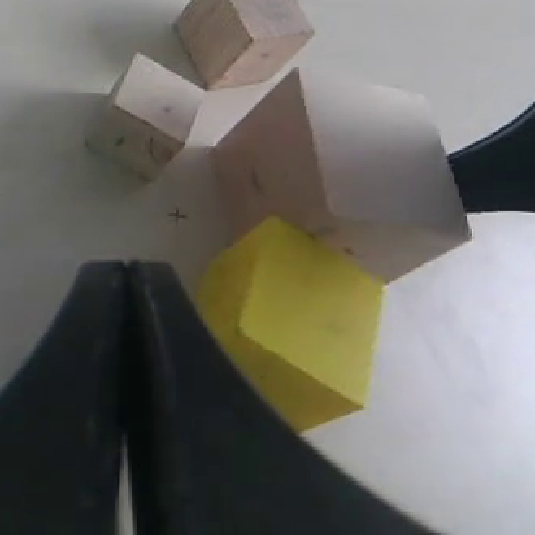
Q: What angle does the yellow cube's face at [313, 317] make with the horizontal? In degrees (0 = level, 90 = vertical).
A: 1 degree.
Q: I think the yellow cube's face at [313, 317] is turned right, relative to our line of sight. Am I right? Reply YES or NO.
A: YES
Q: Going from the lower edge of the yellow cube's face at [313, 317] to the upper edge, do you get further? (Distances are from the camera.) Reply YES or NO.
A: YES
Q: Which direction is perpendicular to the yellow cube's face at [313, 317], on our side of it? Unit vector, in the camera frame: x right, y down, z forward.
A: x=0.53, y=-0.38, z=-0.76
